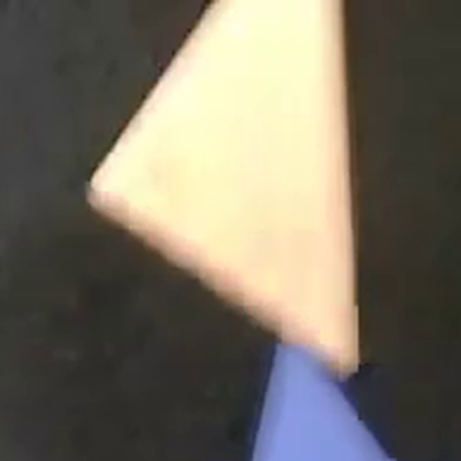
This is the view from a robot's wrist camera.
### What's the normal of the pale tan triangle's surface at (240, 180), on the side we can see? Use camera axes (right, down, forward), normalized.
x=0.17, y=0.24, z=-0.96

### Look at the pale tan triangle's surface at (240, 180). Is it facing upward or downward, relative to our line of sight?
Down

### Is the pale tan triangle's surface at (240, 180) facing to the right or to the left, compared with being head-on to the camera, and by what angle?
Right by 10 degrees

